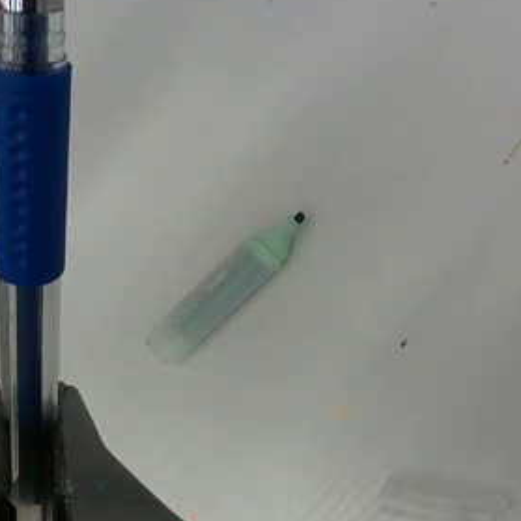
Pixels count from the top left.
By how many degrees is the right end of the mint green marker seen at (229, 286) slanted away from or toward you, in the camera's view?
toward by 3°

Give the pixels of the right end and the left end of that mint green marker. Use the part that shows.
(303, 213) and (158, 356)

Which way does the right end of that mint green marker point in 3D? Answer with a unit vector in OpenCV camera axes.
(0.70, -0.71, 0.00)

